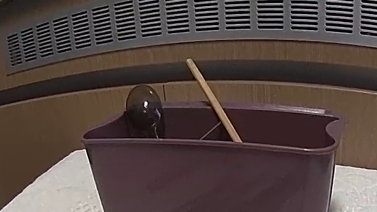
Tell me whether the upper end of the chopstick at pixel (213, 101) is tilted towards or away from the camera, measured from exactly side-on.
Away from the camera.
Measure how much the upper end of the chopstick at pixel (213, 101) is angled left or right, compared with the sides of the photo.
Left by 31°.
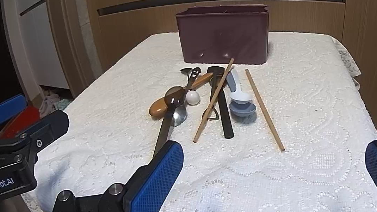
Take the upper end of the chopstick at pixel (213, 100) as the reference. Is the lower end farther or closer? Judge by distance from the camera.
Closer.
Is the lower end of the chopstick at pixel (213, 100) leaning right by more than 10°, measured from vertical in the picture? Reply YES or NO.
NO
